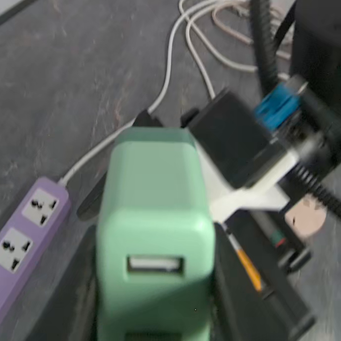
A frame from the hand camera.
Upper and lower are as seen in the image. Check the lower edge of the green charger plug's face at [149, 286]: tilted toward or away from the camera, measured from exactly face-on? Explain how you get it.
Normal (right, down, forward): (0.02, 0.48, -0.88)
Result: Away

